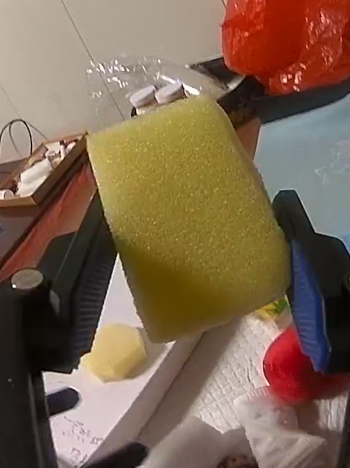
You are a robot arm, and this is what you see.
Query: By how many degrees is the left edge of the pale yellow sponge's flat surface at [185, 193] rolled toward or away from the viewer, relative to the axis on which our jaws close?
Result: 3° away
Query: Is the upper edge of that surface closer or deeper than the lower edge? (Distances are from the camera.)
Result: deeper
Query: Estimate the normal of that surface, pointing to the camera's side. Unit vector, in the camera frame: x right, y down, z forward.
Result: (-0.10, -0.20, -0.97)
